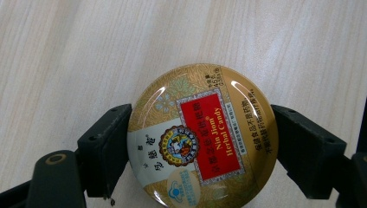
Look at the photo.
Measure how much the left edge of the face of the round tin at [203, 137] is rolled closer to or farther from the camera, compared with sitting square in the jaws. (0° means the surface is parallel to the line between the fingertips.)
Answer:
Closer to the camera by 1°.
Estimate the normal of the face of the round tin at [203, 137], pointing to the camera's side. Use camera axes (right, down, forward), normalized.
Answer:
x=0.01, y=-0.08, z=-1.00
